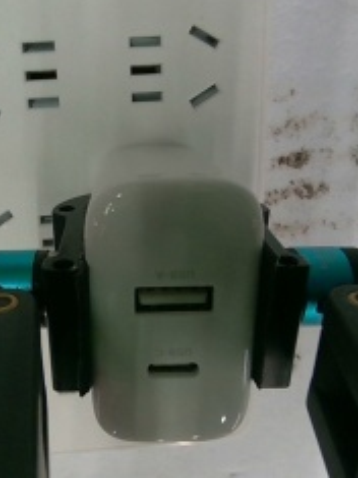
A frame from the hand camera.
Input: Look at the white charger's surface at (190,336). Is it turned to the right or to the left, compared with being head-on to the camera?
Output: right
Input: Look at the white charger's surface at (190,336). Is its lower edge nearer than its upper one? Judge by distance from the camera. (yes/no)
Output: no
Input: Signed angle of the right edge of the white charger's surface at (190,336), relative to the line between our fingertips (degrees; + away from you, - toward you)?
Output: 0
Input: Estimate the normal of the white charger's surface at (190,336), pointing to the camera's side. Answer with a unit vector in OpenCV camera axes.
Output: [0.14, 0.23, -0.96]
